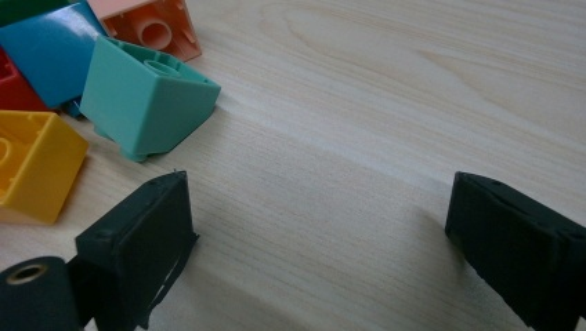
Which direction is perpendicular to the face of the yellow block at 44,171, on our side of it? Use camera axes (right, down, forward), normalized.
[0.99, 0.10, -0.03]
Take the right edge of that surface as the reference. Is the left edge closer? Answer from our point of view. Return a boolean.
True
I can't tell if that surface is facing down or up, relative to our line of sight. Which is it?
Down
